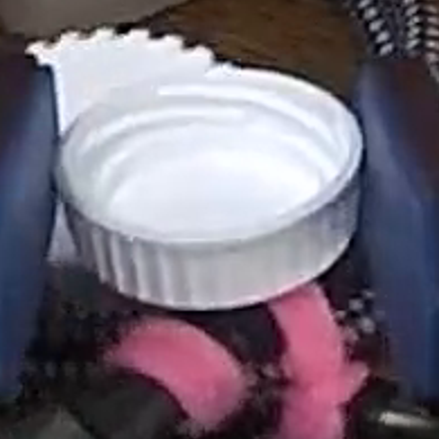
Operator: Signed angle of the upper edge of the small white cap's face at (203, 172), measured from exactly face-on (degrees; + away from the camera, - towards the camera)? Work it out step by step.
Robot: Normal (right, down, forward): [0.00, -0.67, -0.74]
Result: 43
